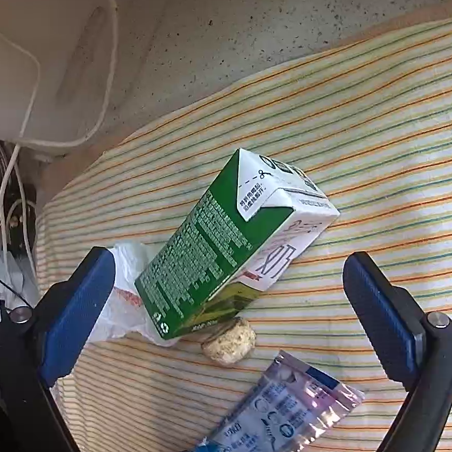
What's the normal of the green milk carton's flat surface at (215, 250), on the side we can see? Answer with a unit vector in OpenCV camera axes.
[-0.58, 0.06, -0.81]
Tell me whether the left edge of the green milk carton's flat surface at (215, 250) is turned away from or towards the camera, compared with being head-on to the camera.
away from the camera
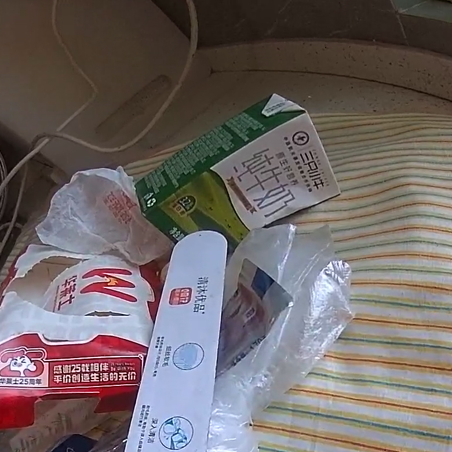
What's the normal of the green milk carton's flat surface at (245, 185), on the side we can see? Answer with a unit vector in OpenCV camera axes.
[0.28, 0.53, -0.80]
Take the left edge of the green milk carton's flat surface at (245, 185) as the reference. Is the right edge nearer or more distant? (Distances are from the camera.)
more distant
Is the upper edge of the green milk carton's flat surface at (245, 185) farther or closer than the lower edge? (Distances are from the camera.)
closer
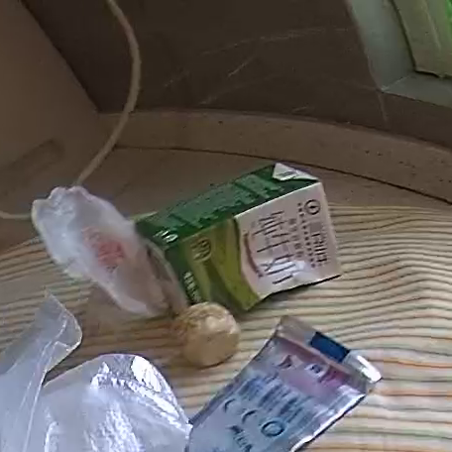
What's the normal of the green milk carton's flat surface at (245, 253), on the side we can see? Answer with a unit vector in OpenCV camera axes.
[0.52, 0.23, -0.83]
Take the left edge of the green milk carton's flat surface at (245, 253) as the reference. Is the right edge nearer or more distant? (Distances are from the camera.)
more distant
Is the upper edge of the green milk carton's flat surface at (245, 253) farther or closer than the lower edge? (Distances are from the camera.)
closer
